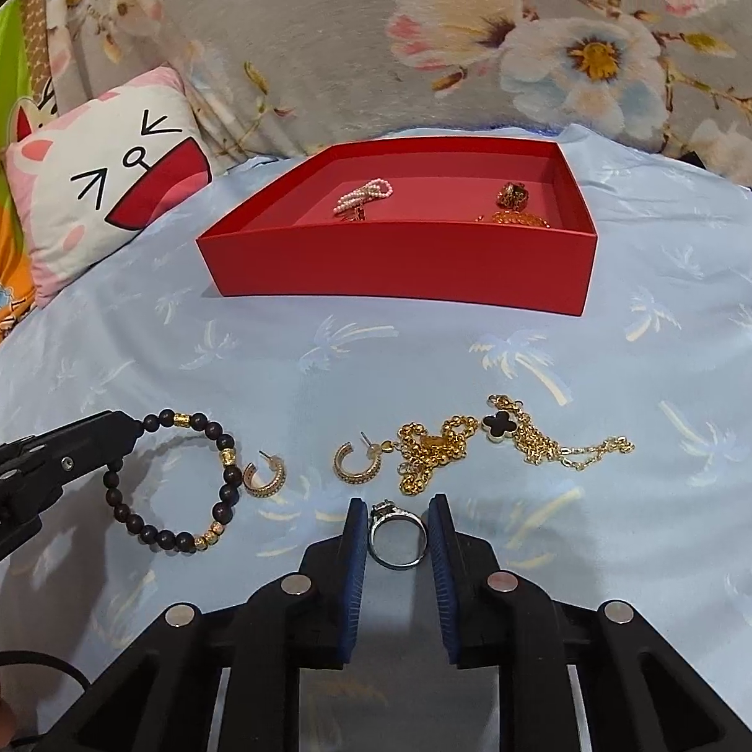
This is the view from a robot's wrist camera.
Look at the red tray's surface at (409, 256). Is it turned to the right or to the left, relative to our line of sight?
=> Left.
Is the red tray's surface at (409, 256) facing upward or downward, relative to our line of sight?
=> Down.
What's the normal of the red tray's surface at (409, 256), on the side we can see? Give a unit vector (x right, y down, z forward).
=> (-0.30, 0.73, -0.62)
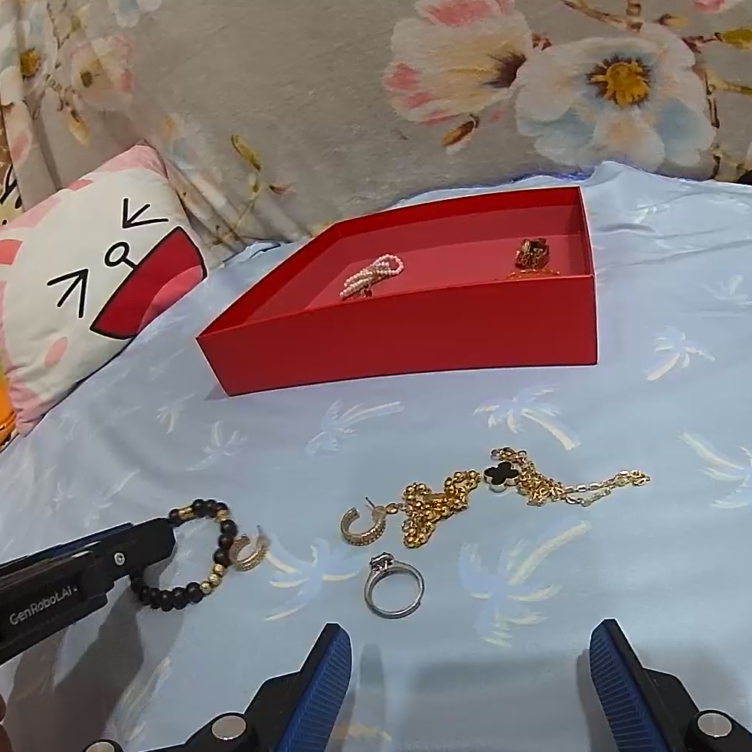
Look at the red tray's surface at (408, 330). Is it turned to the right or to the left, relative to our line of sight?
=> Left.
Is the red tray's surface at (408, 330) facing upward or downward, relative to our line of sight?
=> Down.
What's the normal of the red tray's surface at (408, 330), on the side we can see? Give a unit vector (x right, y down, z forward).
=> (-0.30, 0.57, -0.76)
